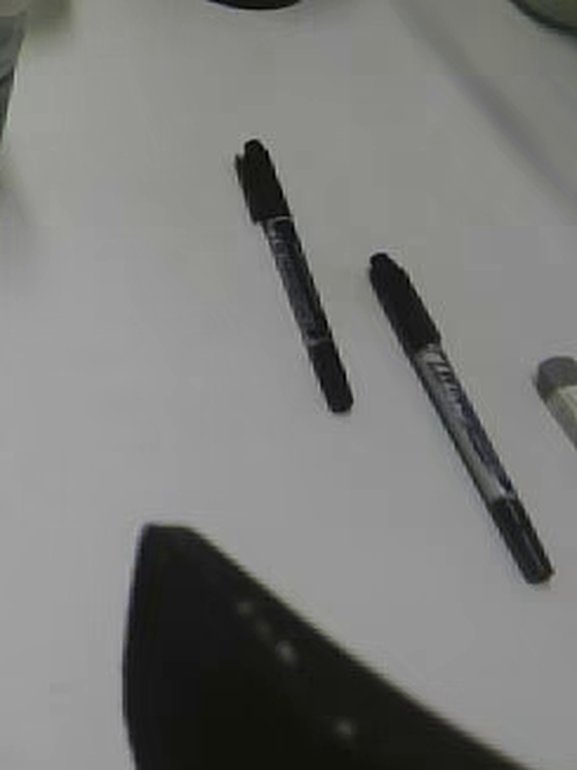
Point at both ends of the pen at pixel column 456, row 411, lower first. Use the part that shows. column 542, row 582 and column 376, row 254
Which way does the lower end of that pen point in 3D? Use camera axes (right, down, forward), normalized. x=0.29, y=0.80, z=-0.52
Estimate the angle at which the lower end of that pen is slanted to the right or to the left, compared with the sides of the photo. To the right by 27°
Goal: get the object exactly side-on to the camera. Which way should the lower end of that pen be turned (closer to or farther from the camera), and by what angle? Turn it farther from the camera by 28°
